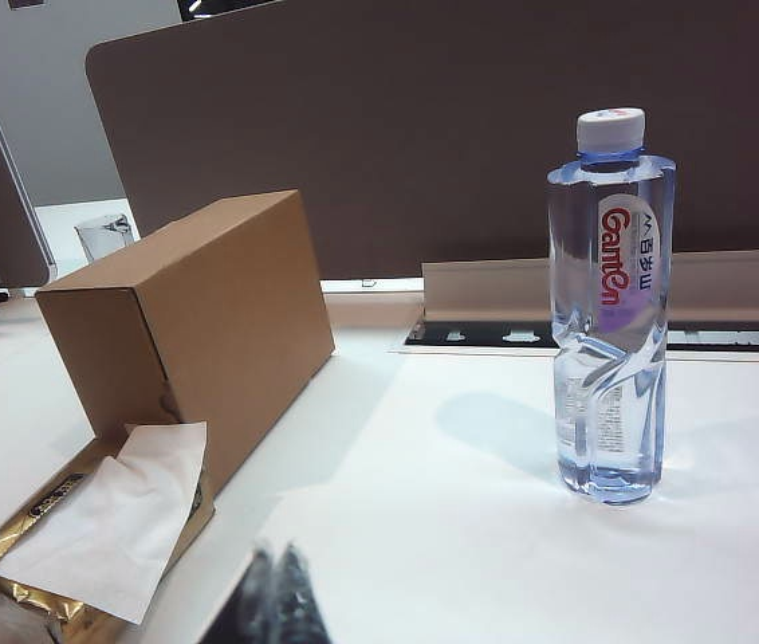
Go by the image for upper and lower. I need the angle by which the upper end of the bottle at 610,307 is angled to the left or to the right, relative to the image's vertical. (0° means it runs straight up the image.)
1° left
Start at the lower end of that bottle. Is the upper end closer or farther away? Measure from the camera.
Closer
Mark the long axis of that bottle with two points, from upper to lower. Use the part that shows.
606,109 and 615,504
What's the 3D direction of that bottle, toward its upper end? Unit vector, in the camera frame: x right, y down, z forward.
[-0.18, -0.88, -0.44]
